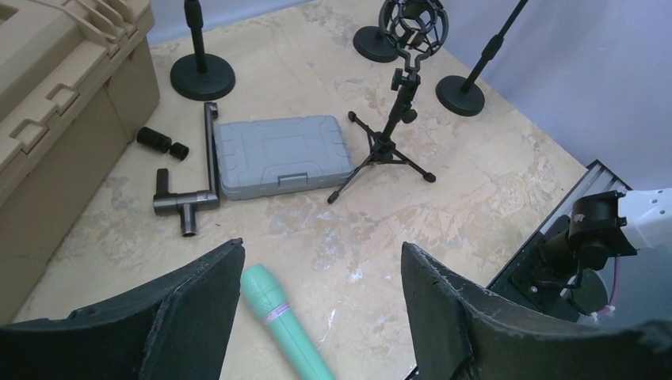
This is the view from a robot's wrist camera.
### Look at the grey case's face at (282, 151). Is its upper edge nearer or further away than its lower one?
Further away.

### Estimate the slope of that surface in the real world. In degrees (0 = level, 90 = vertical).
1 degree.

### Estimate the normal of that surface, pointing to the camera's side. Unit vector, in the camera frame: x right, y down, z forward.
x=0.20, y=-0.50, z=-0.85

